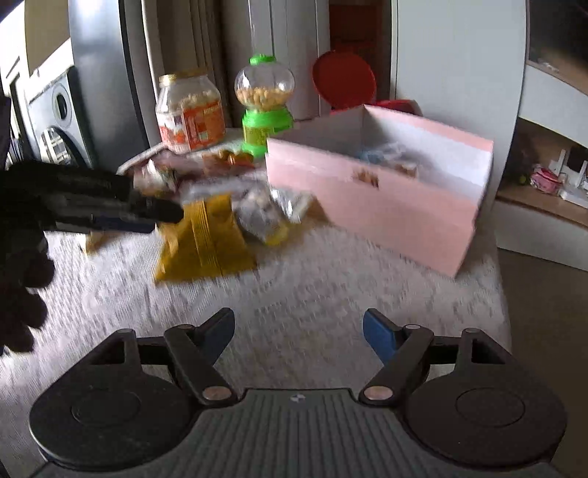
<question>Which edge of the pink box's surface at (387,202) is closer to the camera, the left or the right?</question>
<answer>the right edge</answer>
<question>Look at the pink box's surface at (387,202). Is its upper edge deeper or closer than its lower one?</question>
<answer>closer</answer>
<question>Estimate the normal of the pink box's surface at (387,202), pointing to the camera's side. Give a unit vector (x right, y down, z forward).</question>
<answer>[-0.65, 0.48, -0.59]</answer>
